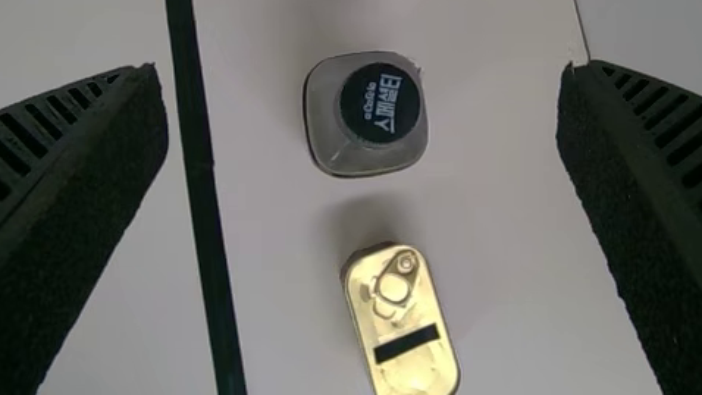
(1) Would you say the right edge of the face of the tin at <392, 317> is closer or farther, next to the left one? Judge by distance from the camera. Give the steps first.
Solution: Normal (right, down, forward): [0.08, 0.05, -1.00]
Result: Farther
